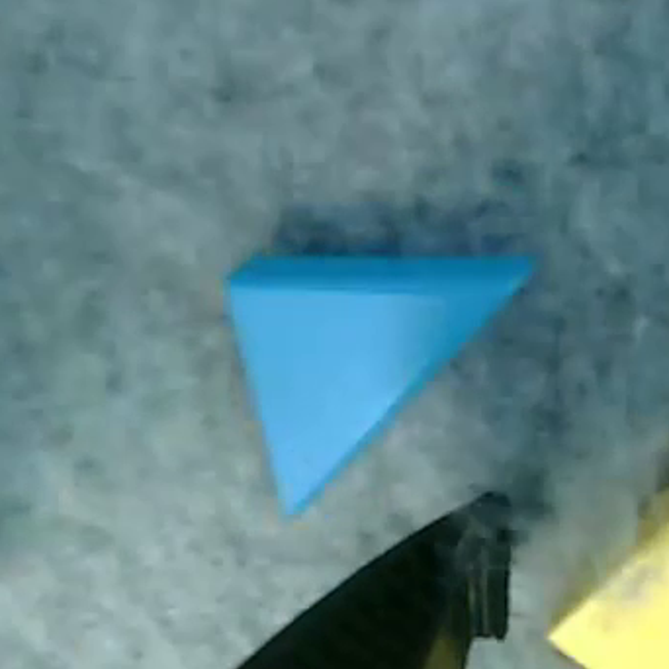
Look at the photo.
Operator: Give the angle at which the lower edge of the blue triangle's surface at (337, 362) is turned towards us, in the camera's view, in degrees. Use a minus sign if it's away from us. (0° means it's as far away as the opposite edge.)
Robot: -28
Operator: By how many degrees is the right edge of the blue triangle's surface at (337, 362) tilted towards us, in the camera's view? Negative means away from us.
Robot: 23
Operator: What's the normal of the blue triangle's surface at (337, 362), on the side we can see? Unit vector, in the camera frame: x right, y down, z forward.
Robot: [-0.36, 0.41, -0.84]
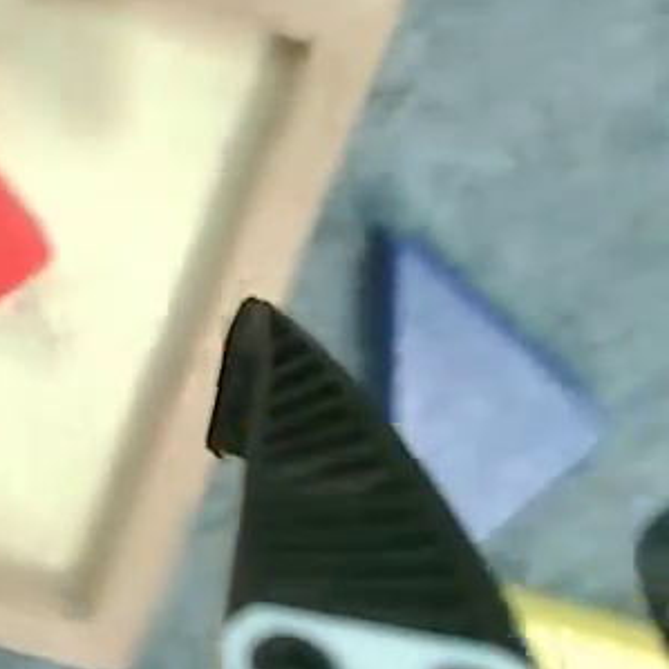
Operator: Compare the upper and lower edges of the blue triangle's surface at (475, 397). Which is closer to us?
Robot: upper
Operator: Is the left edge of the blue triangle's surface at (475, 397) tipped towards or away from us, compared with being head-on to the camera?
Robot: towards
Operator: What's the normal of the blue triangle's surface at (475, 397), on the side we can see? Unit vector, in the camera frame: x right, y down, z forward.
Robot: [0.24, 0.43, -0.87]
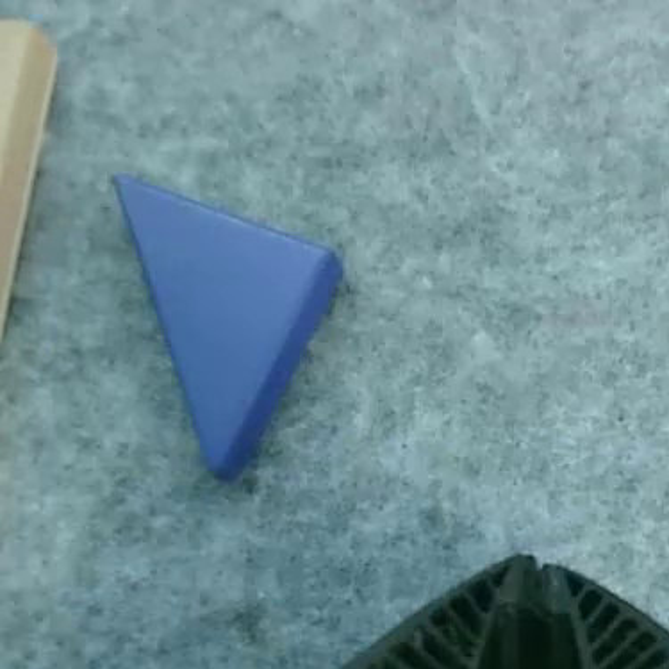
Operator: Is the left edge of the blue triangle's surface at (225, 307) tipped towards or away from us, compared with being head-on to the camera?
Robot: away
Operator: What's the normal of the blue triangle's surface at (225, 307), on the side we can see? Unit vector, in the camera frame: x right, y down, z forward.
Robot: [-0.32, -0.34, -0.88]
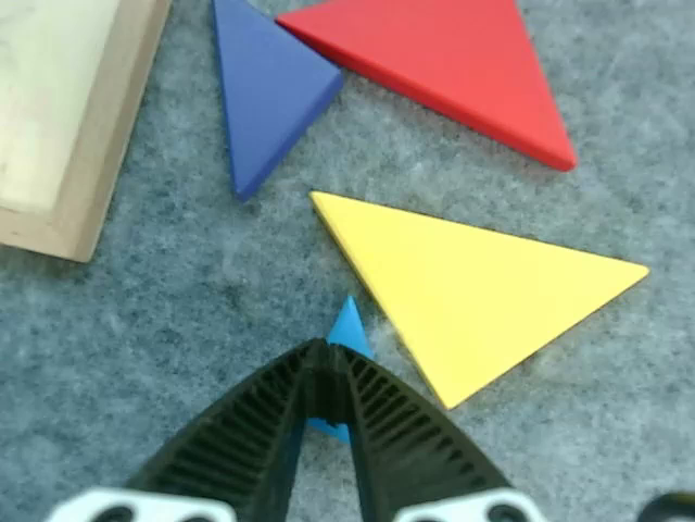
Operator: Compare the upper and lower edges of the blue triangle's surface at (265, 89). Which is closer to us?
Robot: lower
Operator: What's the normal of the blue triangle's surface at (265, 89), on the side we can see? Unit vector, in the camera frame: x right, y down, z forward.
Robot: [0.01, -0.14, -0.99]
